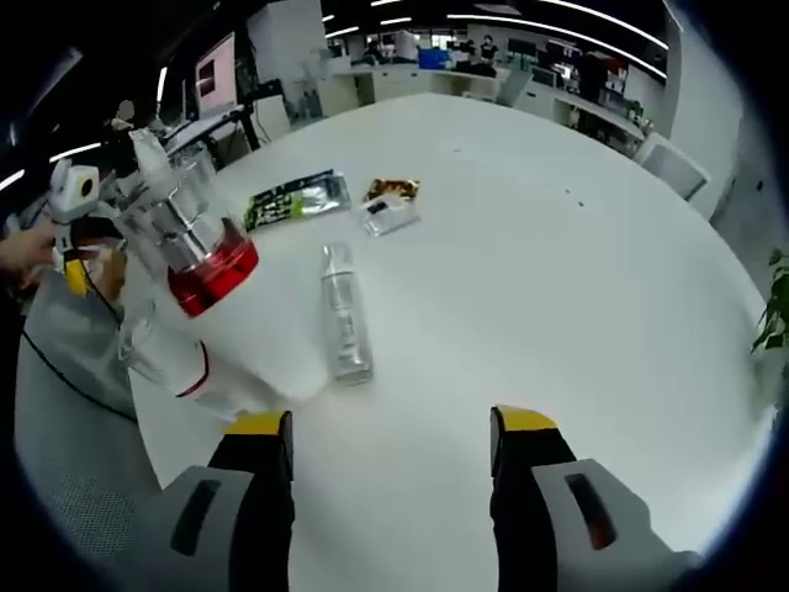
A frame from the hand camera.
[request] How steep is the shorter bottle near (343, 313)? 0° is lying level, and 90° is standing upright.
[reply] 2°.
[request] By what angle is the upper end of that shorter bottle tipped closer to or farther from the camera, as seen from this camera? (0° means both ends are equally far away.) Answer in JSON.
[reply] {"direction": "farther", "degrees": 41}
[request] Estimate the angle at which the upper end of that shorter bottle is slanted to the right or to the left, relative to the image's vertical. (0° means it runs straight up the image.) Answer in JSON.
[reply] {"direction": "left", "degrees": 7}
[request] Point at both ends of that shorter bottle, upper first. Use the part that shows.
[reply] (335, 243) and (354, 384)
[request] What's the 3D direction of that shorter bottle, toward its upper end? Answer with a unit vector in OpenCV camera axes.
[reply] x=-0.22, y=-0.75, z=0.63
